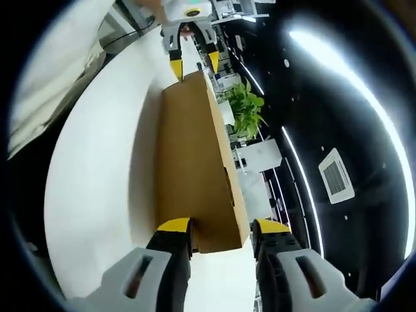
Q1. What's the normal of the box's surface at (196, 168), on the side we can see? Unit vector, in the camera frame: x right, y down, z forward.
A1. (-0.40, -0.40, -0.83)

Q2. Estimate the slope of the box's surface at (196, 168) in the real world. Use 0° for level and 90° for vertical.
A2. 88°

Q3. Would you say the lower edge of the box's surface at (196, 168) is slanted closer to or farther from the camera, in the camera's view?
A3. closer

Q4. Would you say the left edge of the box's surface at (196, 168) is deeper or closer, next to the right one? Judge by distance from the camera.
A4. deeper

